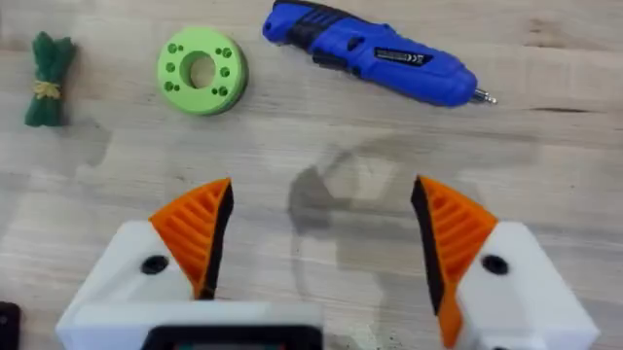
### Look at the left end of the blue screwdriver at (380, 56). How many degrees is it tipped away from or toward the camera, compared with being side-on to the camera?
7 deg away from the camera

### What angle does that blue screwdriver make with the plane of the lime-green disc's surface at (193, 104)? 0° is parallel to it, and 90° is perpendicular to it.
3 deg

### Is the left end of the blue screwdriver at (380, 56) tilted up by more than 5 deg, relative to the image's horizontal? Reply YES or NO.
YES

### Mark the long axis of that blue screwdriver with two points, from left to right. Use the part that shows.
(266, 14) and (497, 100)

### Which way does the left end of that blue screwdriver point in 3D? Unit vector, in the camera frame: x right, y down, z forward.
(-0.90, -0.40, 0.15)

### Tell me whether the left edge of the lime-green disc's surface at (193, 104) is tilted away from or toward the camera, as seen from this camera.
away from the camera

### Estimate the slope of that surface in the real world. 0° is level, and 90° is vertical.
1 deg

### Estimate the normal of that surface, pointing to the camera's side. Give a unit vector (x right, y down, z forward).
(-0.13, 0.05, -0.99)

